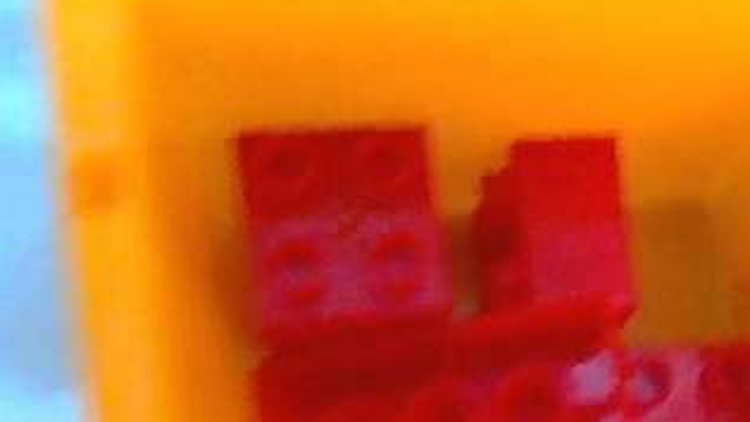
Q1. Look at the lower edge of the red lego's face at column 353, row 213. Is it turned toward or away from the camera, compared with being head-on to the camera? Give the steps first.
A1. Normal (right, down, forward): (0.00, -0.31, -0.95)
Result: toward the camera

